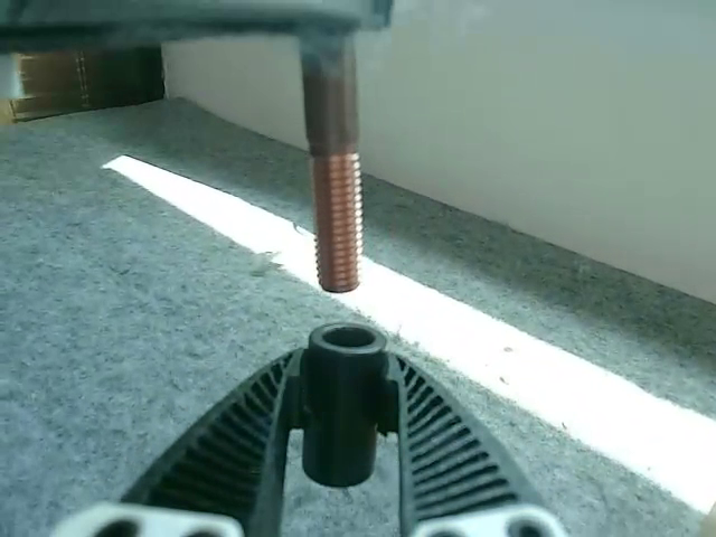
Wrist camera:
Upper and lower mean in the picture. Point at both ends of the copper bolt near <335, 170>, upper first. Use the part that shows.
<329, 35> and <341, 292>
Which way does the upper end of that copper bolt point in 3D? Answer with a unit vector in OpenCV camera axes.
x=-0.03, y=-0.96, z=-0.26
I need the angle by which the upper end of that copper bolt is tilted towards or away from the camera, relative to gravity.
18 deg away from the camera.
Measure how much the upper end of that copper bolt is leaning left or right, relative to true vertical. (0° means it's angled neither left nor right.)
7 deg left.
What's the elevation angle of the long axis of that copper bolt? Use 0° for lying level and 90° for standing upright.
71 deg.
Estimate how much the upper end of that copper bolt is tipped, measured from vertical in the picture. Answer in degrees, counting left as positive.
3
